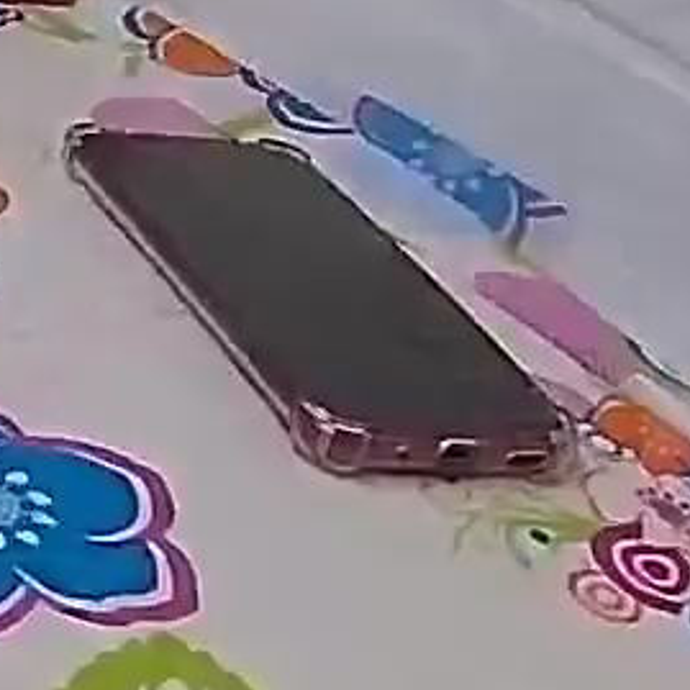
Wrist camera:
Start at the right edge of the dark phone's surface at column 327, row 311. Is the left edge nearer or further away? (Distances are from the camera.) Nearer.
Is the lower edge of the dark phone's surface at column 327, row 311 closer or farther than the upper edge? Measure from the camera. Closer.
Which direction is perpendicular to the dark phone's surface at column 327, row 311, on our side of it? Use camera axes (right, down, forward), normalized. x=0.27, y=-0.88, z=-0.39
